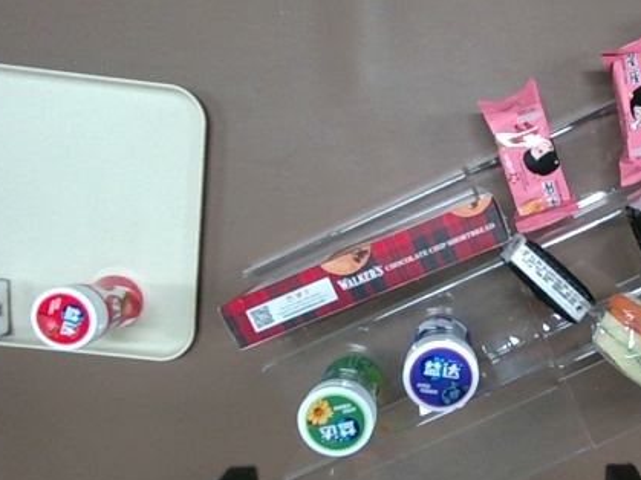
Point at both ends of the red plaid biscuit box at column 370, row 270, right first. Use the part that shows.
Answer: column 502, row 215 and column 228, row 330
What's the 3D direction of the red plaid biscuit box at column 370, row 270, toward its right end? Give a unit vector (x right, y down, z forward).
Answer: x=0.89, y=-0.39, z=-0.25
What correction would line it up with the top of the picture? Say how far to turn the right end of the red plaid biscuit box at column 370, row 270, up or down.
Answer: Turn it 23 degrees down
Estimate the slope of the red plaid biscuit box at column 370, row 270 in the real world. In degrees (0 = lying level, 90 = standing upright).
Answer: 1 degree
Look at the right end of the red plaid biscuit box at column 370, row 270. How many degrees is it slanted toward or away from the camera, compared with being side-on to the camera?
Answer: 12 degrees toward the camera
